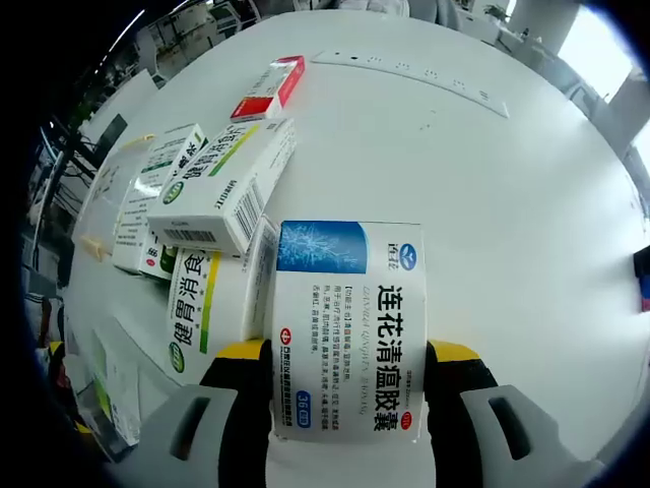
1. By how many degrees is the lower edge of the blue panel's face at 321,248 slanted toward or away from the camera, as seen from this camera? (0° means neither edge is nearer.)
Toward by 19°.
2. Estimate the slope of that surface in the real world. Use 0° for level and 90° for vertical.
2°.
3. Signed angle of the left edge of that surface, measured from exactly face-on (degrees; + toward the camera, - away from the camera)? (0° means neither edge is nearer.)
-7
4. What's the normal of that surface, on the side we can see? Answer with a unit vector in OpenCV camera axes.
x=-0.09, y=-0.34, z=-0.94
